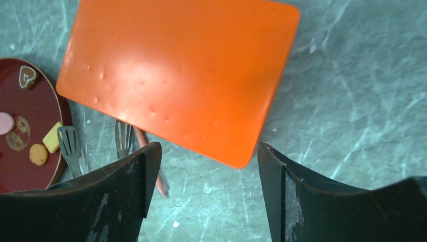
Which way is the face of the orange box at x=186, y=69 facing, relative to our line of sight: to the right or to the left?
left
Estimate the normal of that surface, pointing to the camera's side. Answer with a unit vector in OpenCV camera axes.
[-0.28, -0.02, -0.96]
